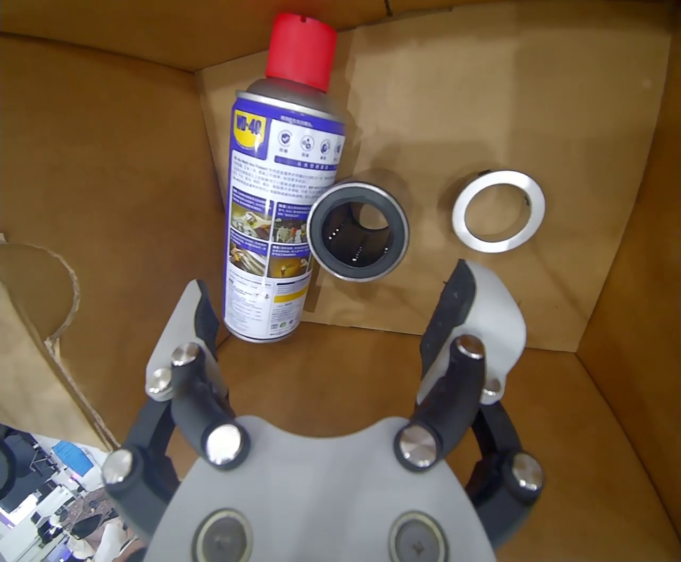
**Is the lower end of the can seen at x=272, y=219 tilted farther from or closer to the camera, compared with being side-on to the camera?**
Farther.

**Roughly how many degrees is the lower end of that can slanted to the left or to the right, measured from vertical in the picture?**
Left by 7 degrees.

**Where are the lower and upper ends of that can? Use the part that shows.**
x=258, y=342 and x=288, y=80

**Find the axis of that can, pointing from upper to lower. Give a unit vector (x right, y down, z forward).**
(-0.24, 0.82, 0.52)

